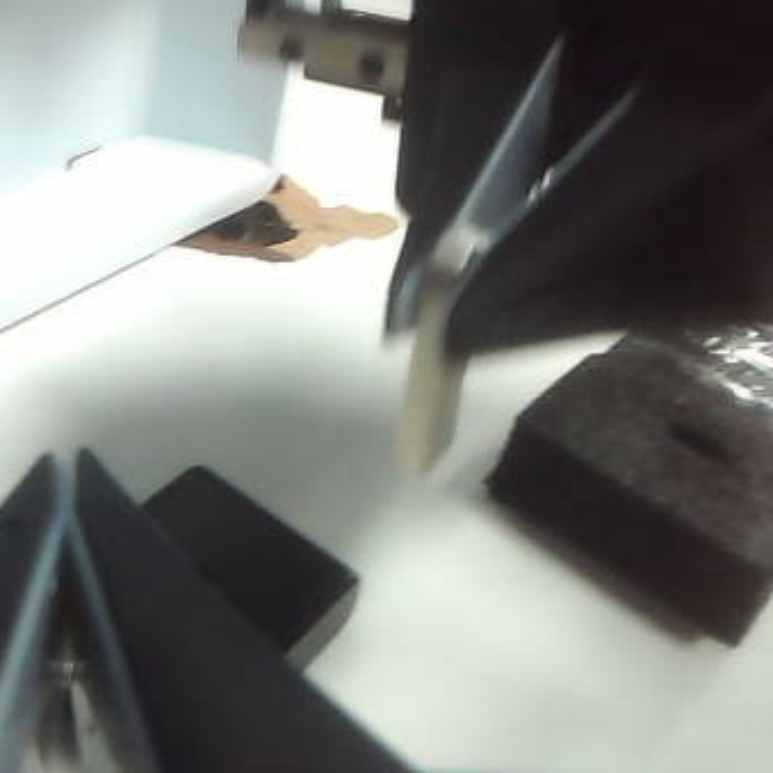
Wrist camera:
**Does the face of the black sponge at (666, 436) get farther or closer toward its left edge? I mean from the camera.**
Closer.

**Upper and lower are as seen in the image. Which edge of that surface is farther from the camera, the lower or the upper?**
Upper.

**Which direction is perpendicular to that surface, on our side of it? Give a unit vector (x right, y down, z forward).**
x=0.24, y=-0.68, z=-0.69

